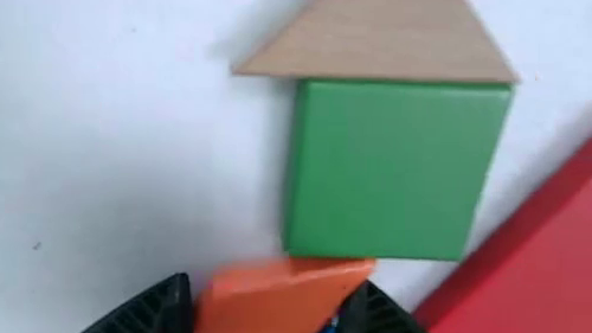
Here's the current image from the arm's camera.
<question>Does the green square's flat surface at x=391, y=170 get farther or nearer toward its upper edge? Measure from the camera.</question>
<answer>Nearer.</answer>
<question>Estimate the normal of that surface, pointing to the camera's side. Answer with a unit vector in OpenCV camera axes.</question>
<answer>(0.04, 0.43, -0.90)</answer>
